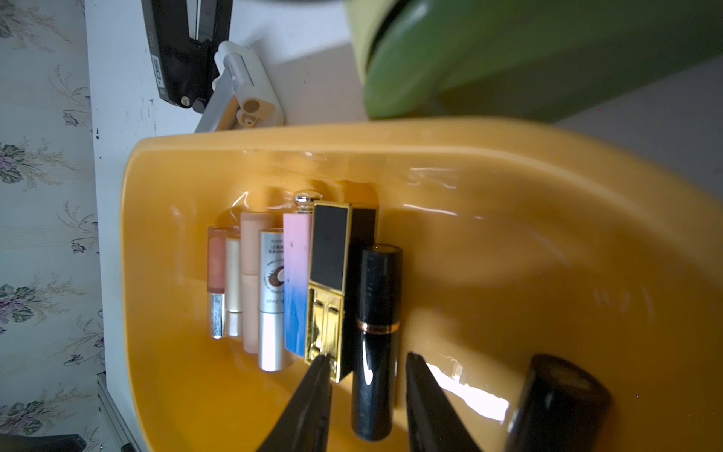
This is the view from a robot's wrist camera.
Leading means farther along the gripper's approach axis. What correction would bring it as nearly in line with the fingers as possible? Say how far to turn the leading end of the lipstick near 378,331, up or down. turn it 69 degrees down
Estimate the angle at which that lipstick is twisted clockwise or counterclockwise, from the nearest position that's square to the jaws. 4 degrees clockwise
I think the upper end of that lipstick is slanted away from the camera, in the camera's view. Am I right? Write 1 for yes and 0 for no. 0
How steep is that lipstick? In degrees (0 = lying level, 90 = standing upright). 1 degree
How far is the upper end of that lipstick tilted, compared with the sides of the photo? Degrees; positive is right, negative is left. 4
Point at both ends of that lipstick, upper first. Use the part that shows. 384,244 and 369,440
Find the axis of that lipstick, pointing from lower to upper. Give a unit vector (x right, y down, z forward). x=0.07, y=-0.99, z=-0.11
